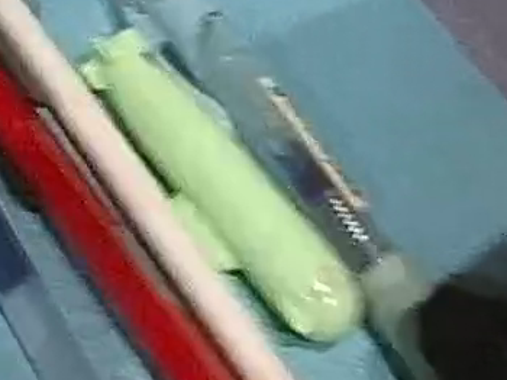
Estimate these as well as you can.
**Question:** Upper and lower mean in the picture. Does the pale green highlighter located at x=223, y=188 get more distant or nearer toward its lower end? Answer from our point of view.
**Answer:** Nearer

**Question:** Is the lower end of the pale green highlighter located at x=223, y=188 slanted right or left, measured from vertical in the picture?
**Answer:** Right

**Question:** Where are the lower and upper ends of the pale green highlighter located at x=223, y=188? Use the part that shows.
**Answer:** x=344, y=337 and x=99, y=42

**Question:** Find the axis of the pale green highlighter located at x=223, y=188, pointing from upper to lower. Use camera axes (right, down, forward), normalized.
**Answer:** x=0.62, y=0.73, z=-0.29

